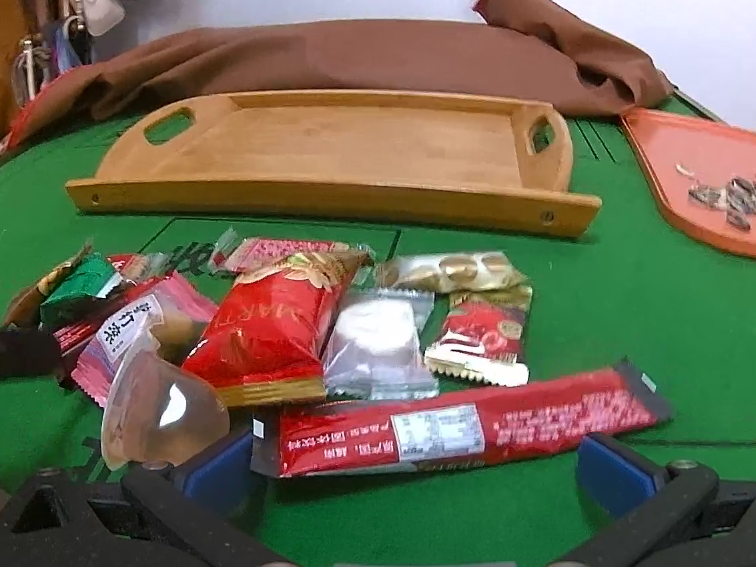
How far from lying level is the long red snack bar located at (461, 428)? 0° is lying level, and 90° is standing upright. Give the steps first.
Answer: Ends: left (252, 451); right (667, 389)
Axis, right to left (right, down, forward): x=-0.98, y=0.06, z=-0.17
Up: x=-0.03, y=-0.82, z=-0.57
Result: 4 degrees
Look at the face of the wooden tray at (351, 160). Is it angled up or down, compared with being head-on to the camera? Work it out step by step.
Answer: Normal (right, down, forward): x=-0.02, y=-0.83, z=-0.55
Result: Up
